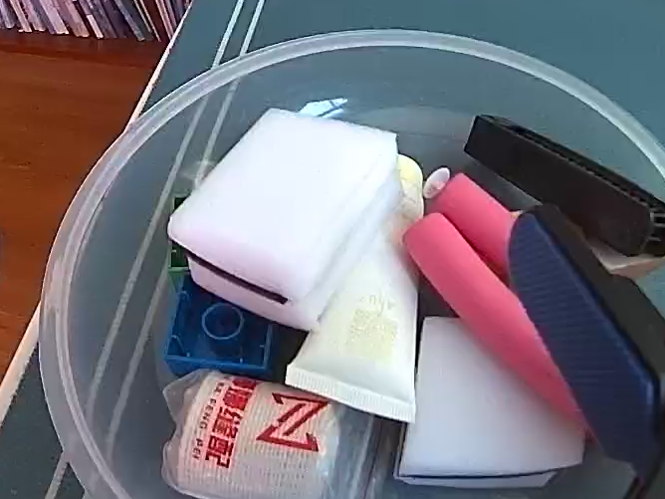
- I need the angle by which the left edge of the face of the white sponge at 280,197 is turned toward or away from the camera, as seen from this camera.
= 0 degrees.
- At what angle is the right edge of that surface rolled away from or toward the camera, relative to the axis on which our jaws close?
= 3 degrees toward.
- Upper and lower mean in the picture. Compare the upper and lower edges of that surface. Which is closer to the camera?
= Lower.
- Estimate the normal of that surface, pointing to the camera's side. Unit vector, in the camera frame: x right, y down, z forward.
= [0.06, -0.54, -0.84]
